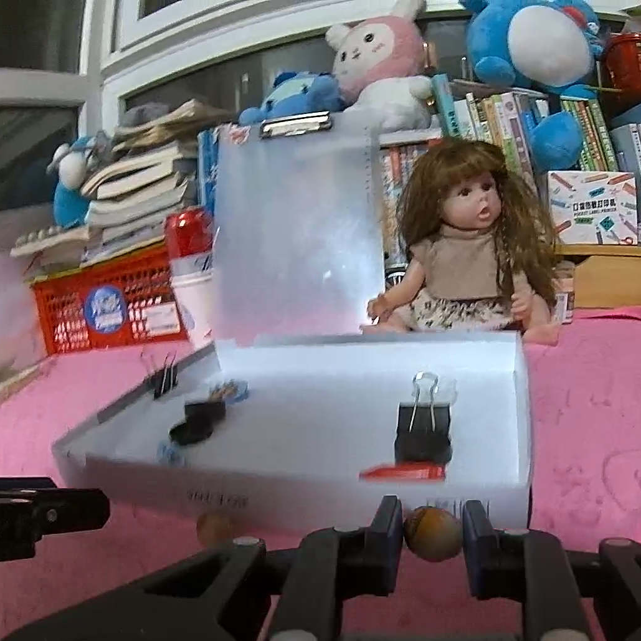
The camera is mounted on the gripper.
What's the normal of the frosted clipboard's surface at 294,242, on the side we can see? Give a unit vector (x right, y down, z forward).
x=-0.20, y=-0.16, z=-0.97
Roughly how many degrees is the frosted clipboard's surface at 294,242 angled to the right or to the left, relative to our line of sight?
16 degrees left
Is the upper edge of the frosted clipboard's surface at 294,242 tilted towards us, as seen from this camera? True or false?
false
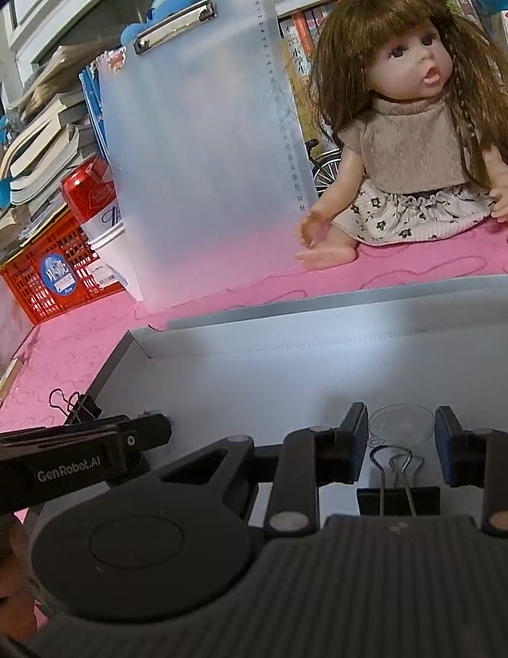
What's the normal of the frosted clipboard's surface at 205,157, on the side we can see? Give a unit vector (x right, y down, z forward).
x=-0.33, y=0.30, z=-0.90
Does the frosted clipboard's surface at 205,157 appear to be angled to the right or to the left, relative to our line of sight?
left
